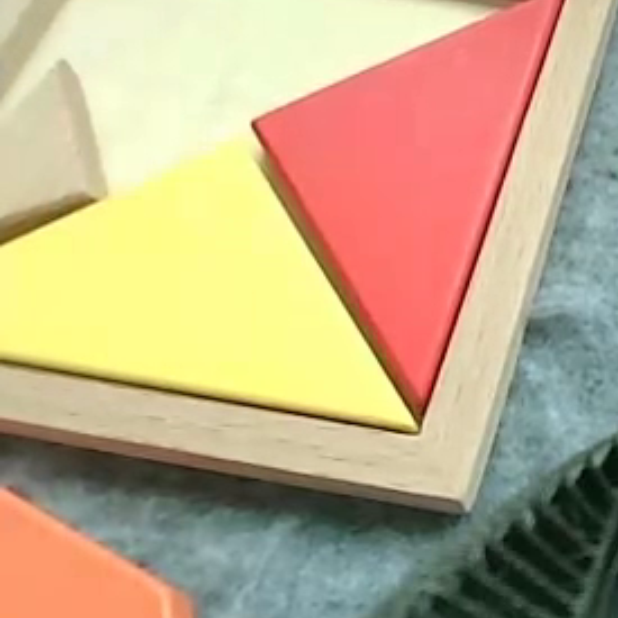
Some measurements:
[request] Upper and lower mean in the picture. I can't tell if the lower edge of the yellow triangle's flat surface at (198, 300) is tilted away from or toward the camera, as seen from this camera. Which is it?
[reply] Toward the camera
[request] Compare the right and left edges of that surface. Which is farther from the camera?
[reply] The left edge
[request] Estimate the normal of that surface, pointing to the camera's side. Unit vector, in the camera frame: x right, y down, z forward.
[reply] x=-0.26, y=-0.45, z=-0.85
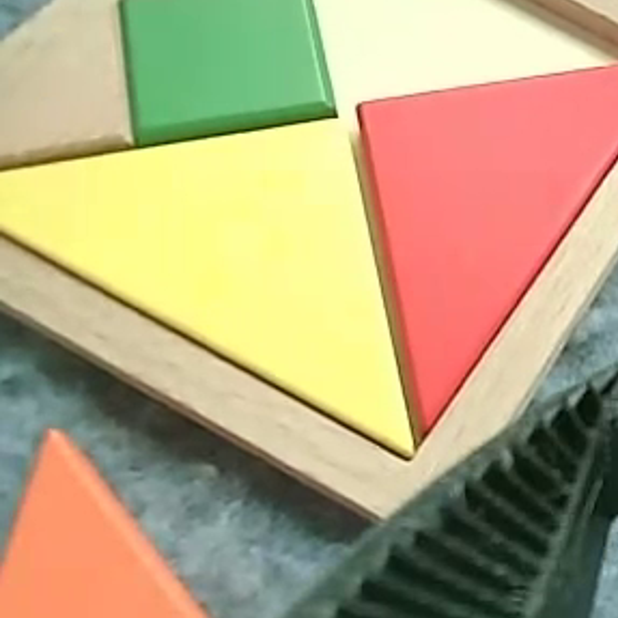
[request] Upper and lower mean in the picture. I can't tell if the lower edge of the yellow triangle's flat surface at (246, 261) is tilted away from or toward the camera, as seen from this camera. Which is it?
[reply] Toward the camera
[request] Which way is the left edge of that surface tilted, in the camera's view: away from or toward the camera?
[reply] Away from the camera
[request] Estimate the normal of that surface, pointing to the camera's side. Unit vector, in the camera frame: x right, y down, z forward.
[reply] x=-0.15, y=-0.41, z=-0.90
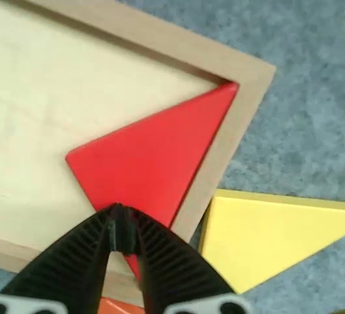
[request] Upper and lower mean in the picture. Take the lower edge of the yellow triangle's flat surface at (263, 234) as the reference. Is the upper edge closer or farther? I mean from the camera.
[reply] Closer
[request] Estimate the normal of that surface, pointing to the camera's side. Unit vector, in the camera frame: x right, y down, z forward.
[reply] x=0.06, y=0.41, z=-0.91
